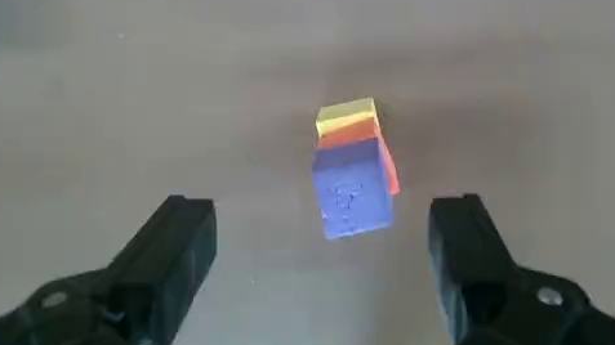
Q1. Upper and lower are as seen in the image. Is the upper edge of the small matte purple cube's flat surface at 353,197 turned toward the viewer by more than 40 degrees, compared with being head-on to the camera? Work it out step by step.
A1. Normal (right, down, forward): [-0.19, 0.31, -0.93]
Result: No

